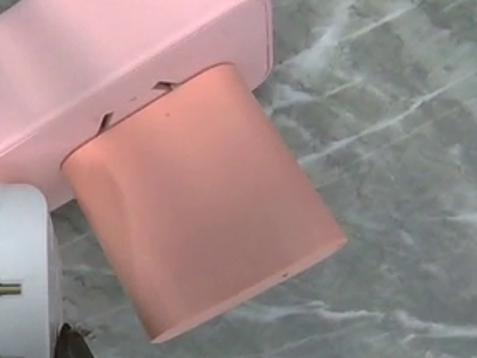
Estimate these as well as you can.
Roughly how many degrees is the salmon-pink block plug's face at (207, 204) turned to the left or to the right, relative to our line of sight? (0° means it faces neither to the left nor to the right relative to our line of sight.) left by 3°
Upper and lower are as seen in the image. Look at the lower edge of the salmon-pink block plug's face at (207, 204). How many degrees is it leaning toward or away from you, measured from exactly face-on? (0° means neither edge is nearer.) toward by 14°
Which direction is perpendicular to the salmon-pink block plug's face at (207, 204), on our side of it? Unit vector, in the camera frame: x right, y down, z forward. (-0.01, -0.27, -0.96)
